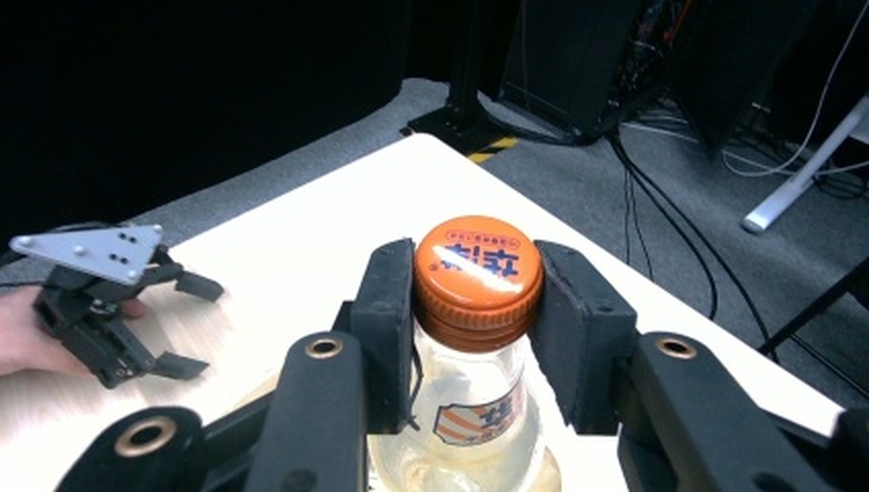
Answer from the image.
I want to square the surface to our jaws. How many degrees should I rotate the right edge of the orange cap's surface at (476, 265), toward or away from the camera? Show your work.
Normal (right, down, forward): [0.02, -0.71, -0.71]
Line between the fingertips: [1.00, 0.01, 0.01]
Result: Turn it toward the camera by 1°.
